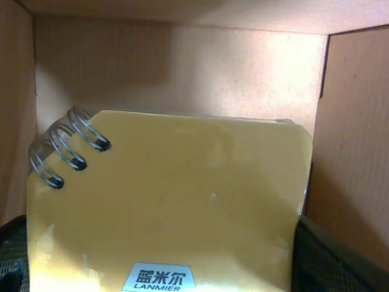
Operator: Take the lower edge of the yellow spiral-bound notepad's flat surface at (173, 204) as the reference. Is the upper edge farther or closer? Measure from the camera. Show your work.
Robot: Normal (right, down, forward): x=0.15, y=0.13, z=-0.98
Result: Closer
